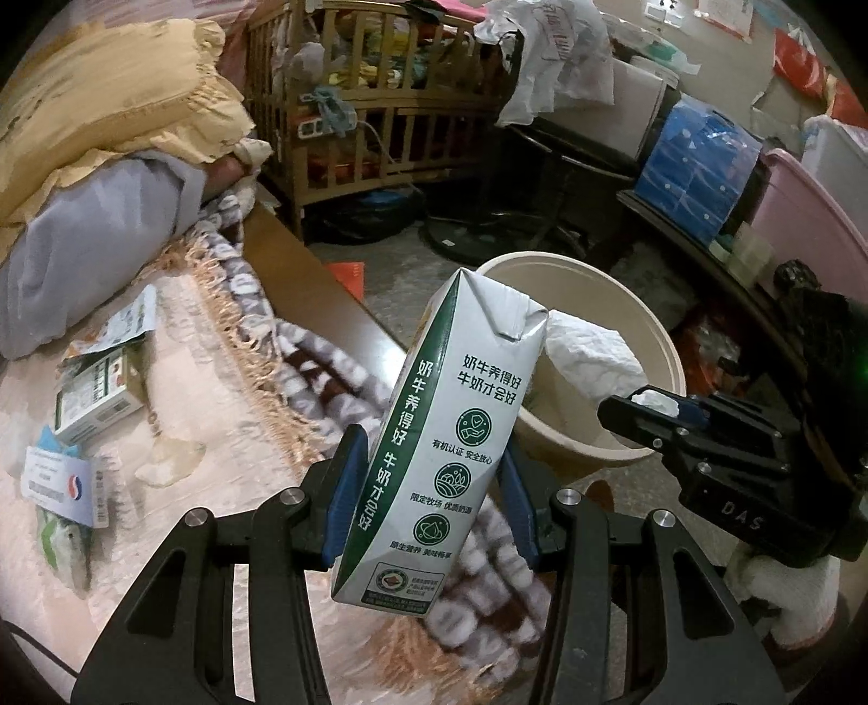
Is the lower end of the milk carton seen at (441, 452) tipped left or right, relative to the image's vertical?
Left.
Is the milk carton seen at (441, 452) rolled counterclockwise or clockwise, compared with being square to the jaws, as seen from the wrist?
Clockwise.
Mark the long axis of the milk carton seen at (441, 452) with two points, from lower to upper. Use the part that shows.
(372, 617) and (502, 282)
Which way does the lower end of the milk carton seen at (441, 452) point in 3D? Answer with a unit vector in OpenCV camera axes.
[-0.35, 0.93, -0.13]
